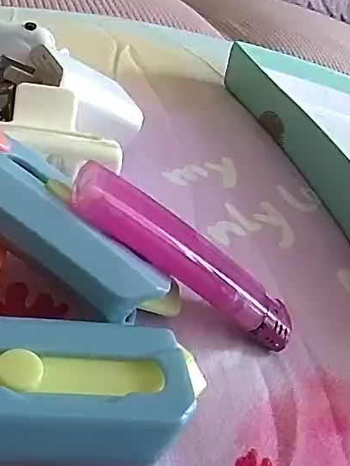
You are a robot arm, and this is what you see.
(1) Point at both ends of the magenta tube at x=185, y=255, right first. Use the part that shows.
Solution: x=290, y=340 and x=73, y=180
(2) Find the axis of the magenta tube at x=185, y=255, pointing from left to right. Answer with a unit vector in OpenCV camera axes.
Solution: [0.75, 0.53, 0.39]
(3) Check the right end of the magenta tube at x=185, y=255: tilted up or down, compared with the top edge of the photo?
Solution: Down
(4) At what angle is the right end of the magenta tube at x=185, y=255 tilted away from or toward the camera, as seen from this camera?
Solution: 27 deg away
